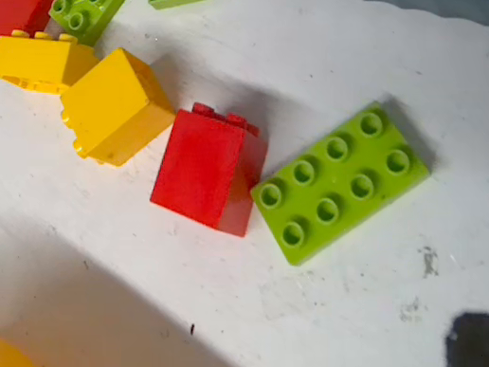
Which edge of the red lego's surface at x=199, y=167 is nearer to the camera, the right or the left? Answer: right
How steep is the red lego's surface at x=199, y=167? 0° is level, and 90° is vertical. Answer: 2 deg
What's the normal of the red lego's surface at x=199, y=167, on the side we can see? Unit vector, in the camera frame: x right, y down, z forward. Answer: [-0.31, -0.11, -0.94]
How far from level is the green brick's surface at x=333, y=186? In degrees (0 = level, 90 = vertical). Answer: 0 deg
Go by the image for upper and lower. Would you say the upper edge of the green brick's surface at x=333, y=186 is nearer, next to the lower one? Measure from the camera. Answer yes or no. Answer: no
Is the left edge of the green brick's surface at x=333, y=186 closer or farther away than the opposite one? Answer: farther away
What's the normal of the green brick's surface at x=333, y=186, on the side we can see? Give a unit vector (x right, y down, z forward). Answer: [-0.32, -0.14, -0.93]
